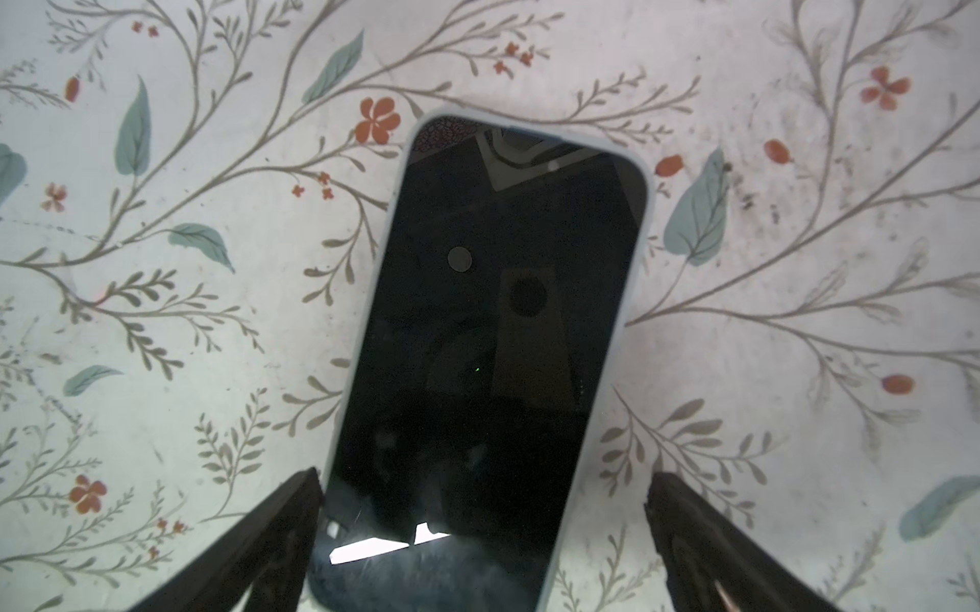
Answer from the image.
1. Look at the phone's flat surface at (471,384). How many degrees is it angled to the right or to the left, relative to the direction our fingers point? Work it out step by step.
Normal (right, down, forward): x=-0.09, y=0.03, z=-1.00
Fingers: x=-0.02, y=-0.47, z=0.88
Result: To the left by 7 degrees.
